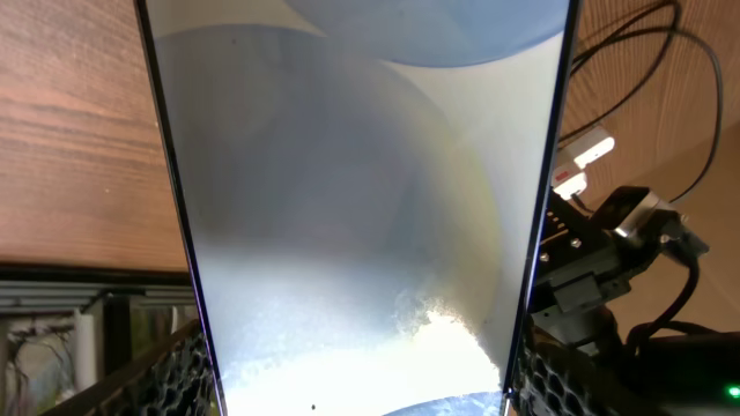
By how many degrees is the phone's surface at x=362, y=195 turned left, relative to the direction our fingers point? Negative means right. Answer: -1
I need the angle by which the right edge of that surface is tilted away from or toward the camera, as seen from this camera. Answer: 1 degree toward
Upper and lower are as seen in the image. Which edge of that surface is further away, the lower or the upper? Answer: lower
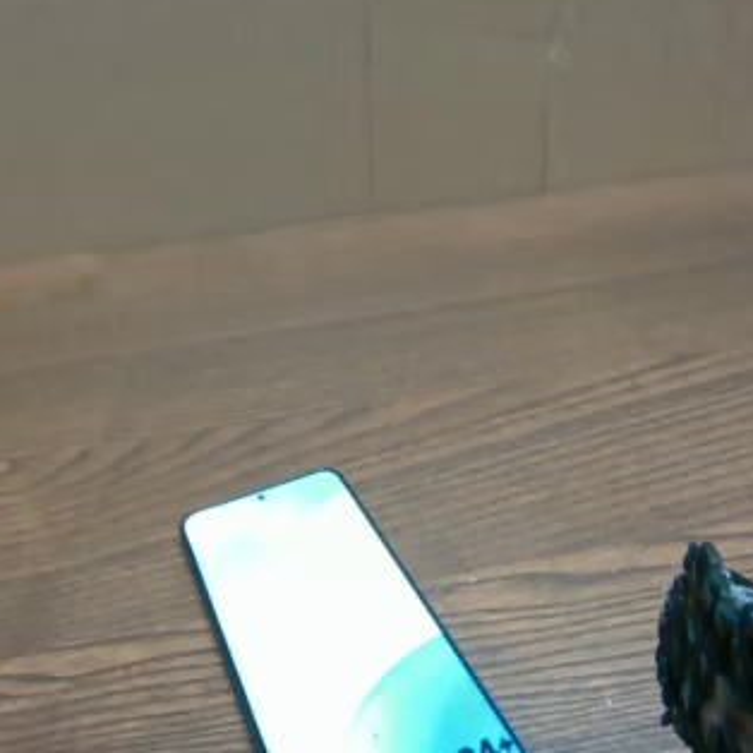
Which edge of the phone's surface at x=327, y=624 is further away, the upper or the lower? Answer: upper
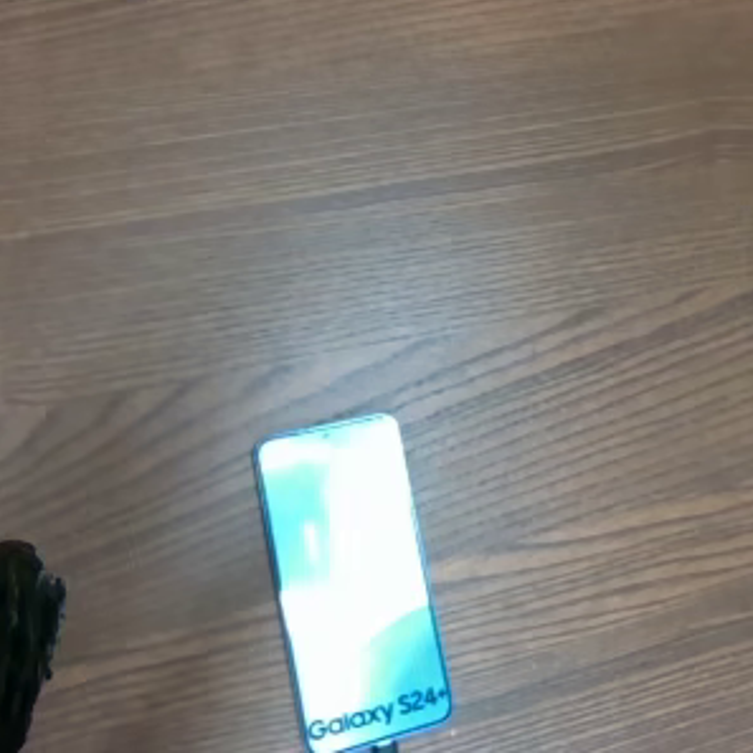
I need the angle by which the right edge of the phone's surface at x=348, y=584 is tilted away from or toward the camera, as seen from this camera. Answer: 6 degrees away
